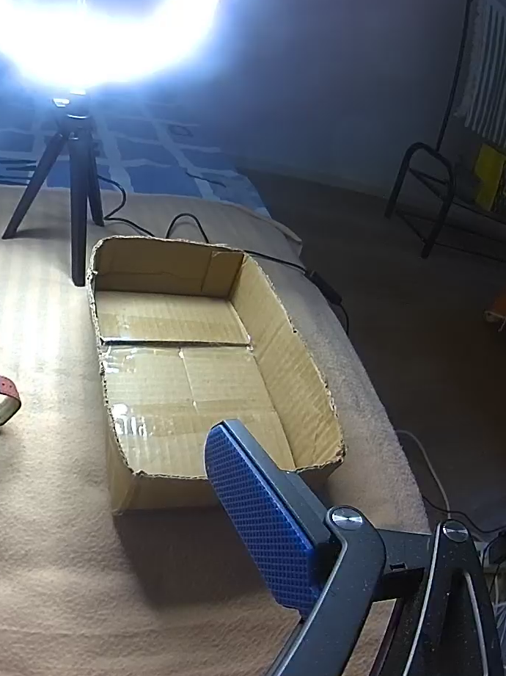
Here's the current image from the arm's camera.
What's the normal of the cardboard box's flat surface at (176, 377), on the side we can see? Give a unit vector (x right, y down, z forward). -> [0.37, -0.71, -0.60]
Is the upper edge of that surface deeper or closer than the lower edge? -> deeper
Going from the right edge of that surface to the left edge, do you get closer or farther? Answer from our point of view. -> closer
